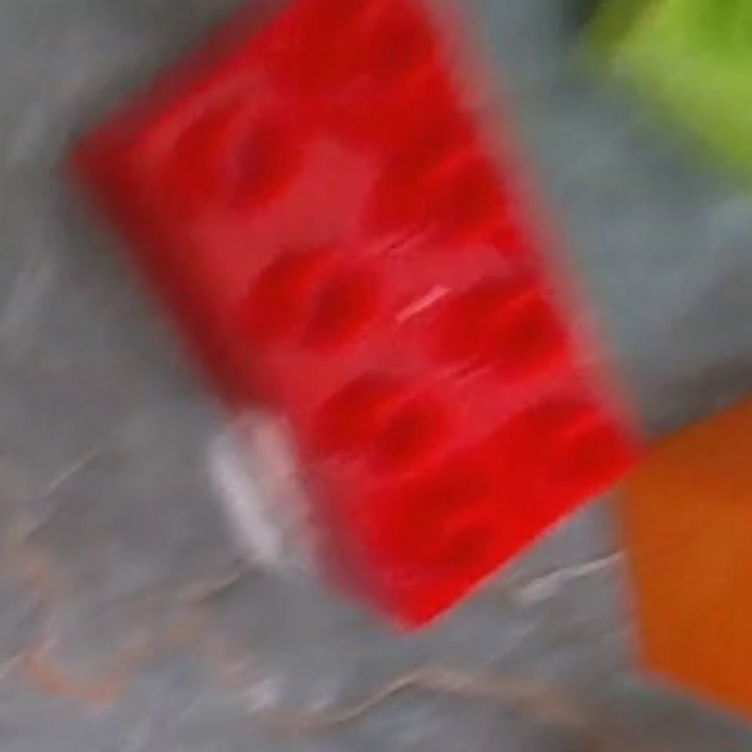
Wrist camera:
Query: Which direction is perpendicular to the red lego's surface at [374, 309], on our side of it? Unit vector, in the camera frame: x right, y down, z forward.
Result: [0.53, 0.13, -0.84]
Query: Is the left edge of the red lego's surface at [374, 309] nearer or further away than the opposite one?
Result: Nearer.
